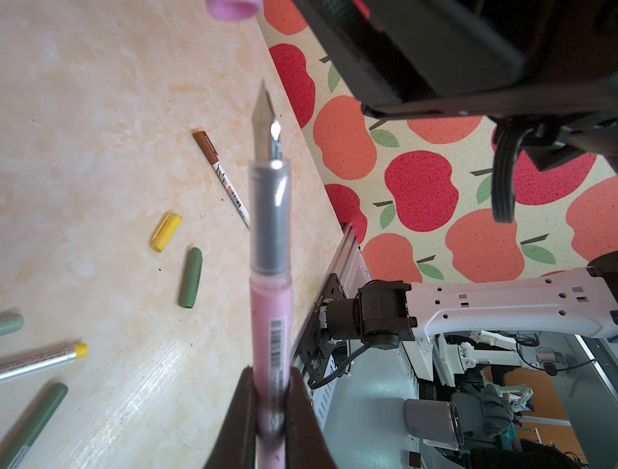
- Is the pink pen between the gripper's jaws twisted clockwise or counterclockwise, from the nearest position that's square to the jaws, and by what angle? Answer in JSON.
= {"direction": "CCW", "degrees": 1}
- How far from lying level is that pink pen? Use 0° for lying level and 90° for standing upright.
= 24°
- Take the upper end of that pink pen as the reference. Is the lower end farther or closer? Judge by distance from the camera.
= farther
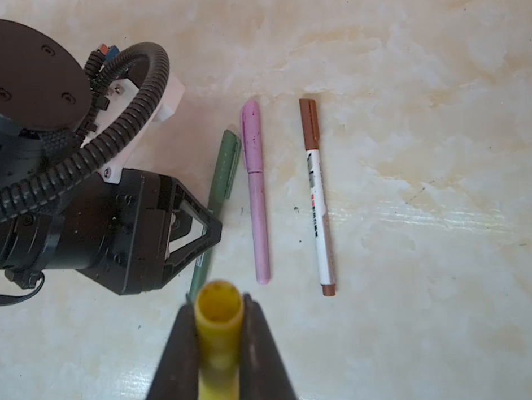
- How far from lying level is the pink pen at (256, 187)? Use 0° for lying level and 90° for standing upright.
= 2°
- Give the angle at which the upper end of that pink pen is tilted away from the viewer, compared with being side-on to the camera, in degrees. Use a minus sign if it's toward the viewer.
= 4
